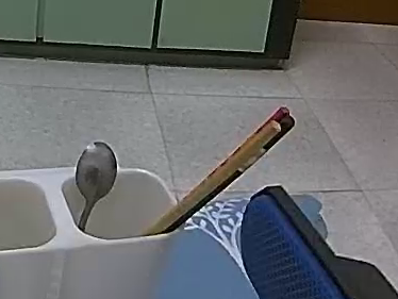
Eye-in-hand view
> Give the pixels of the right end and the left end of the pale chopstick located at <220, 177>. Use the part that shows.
<290, 113> and <148, 239>
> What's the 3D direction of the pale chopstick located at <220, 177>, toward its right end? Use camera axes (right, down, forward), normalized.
x=0.64, y=-0.59, z=-0.49
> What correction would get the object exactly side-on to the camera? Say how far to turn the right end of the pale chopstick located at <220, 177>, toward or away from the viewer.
Turn it away from the viewer by 30 deg.
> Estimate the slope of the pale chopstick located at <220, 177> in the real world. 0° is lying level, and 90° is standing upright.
60 deg.
